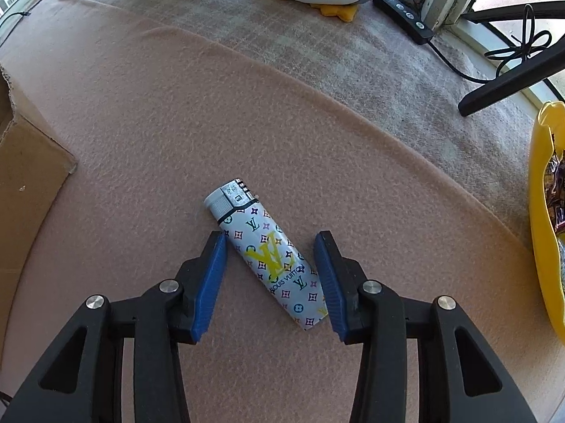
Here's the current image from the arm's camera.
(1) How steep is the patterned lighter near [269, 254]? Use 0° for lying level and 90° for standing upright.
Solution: 1°
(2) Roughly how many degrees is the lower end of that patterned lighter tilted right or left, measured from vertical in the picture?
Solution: 38° right
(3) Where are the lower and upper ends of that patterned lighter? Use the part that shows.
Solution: [322, 319] and [218, 187]
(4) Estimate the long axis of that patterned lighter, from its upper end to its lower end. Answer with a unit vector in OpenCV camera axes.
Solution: x=0.62, y=0.78, z=-0.12
